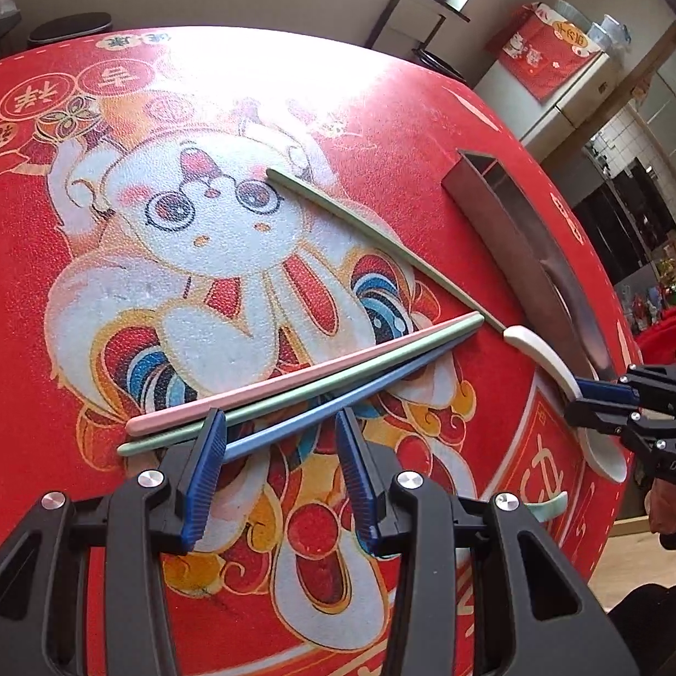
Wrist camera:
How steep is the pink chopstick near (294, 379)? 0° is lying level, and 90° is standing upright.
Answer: 0 deg
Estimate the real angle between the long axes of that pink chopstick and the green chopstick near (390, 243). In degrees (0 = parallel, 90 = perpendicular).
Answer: 46 deg
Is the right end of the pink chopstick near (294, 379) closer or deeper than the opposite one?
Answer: Deeper
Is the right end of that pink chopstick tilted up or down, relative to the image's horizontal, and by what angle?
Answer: 18 deg up
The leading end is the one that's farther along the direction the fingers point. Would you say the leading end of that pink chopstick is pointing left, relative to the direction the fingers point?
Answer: Nope
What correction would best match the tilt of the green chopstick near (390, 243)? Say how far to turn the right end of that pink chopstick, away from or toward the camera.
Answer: Turn it 14 deg toward the camera
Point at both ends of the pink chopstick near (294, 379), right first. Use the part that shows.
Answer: (460, 319) and (125, 429)
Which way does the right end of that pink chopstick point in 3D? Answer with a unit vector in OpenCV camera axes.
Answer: (0.80, -0.24, 0.54)
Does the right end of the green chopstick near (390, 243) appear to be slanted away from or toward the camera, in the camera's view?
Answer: Away from the camera
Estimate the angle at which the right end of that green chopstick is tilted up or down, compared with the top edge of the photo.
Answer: 34 deg down
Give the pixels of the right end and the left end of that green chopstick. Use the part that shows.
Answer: (503, 331) and (267, 169)
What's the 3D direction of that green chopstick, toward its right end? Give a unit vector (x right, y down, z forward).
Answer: (0.83, 0.49, 0.26)
